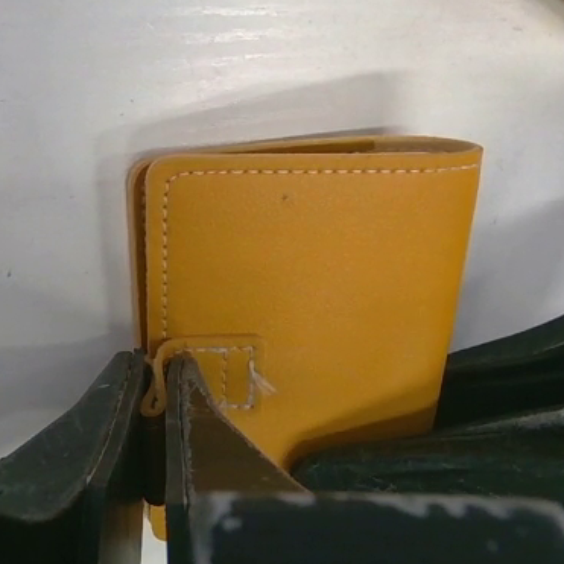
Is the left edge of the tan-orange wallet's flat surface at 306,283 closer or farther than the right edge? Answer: closer
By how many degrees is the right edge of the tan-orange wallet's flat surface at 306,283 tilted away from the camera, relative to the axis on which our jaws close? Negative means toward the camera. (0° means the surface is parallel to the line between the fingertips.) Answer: 6
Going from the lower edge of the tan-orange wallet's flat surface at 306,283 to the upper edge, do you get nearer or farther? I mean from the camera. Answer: nearer
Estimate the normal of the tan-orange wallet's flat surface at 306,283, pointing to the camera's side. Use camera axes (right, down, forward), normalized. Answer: x=0.23, y=0.41, z=-0.88
